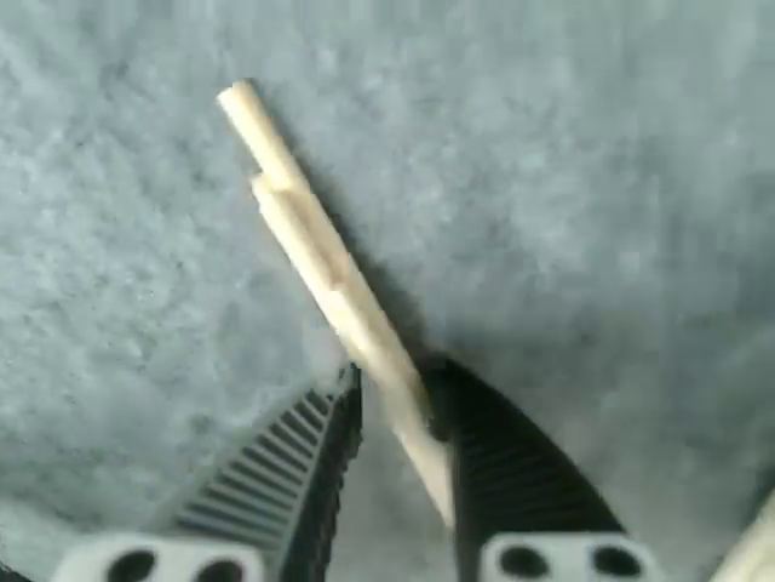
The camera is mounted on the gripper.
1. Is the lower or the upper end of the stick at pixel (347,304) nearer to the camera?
Upper
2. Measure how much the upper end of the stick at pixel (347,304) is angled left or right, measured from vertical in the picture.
29 degrees left
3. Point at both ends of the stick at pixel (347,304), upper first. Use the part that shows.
(228,87) and (465,517)
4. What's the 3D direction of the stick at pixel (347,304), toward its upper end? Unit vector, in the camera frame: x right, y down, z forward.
[-0.42, -0.82, -0.38]
